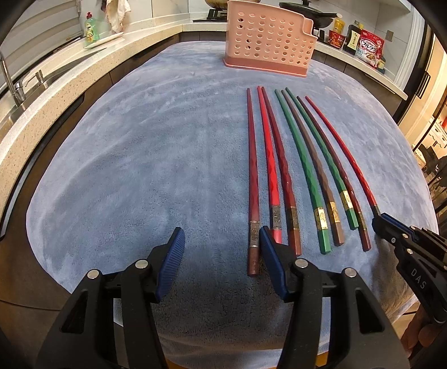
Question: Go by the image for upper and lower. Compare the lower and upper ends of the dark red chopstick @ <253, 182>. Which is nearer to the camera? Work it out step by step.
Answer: Ends: upper <247, 88>; lower <253, 276>
Axis, lower to upper (right, down, forward): x=0.07, y=-0.85, z=0.52
Result: The lower end.

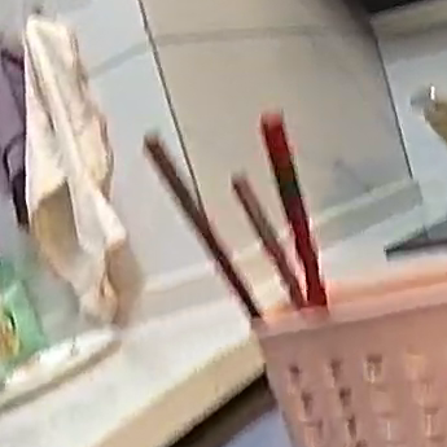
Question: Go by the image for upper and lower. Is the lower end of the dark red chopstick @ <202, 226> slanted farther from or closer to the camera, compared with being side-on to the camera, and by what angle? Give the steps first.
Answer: Ends: lower <258, 319>; upper <146, 134>
Axis, upper to lower (right, down, forward): x=0.50, y=0.86, z=0.12
Result: 7 degrees farther from the camera.

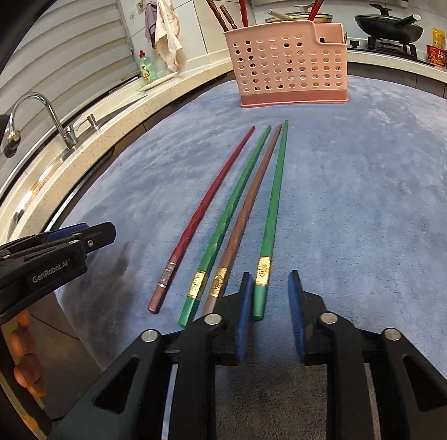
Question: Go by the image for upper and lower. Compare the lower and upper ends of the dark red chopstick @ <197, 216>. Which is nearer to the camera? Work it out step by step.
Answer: Ends: upper <254, 126>; lower <151, 312>
Axis, lower to upper (right, down, forward): x=0.37, y=-0.77, z=0.53
Result: The lower end.

